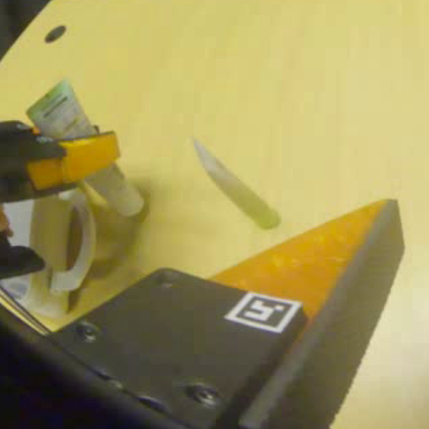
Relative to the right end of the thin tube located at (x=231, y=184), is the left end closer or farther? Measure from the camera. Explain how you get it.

Ends: left (x=189, y=140); right (x=276, y=226)
Axis, right to left (right, down, forward): [-0.51, -0.45, -0.73]
Result: Closer.

